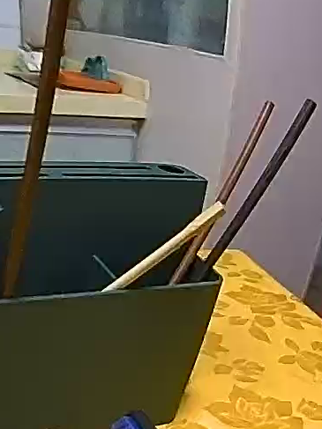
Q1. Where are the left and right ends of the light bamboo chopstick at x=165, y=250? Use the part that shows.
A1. x=105, y=294 and x=224, y=205

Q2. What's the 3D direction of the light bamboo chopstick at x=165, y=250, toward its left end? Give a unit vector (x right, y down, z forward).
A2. (-0.79, 0.60, 0.13)

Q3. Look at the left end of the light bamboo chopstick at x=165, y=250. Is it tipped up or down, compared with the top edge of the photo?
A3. Down.

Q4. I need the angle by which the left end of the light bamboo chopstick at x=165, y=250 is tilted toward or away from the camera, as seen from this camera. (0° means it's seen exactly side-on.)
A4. 9 deg away.

